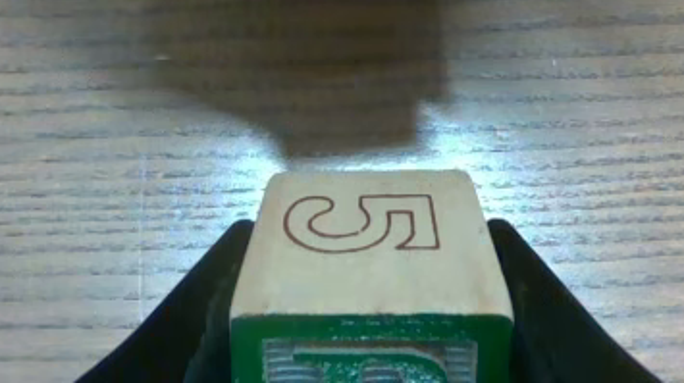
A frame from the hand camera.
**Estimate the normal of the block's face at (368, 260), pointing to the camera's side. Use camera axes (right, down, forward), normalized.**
[0.01, -0.82, -0.58]

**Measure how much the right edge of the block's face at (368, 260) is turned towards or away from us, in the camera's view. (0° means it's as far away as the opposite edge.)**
2° away.

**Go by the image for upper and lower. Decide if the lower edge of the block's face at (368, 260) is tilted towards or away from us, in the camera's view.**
Towards.

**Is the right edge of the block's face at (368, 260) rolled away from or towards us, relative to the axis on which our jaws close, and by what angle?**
1° away.

